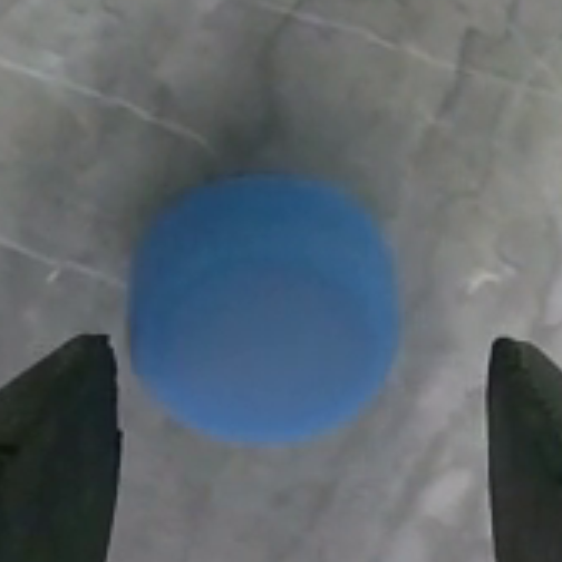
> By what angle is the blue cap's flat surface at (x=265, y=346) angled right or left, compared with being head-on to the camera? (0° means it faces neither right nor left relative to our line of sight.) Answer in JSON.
{"direction": "right", "degrees": 3}
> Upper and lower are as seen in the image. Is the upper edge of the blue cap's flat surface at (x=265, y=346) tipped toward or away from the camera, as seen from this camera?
Toward.
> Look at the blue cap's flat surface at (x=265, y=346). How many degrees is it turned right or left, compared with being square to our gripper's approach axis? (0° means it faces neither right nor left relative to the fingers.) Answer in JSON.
{"direction": "right", "degrees": 6}
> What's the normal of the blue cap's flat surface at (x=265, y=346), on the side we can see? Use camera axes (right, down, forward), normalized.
(0.05, 0.54, -0.84)
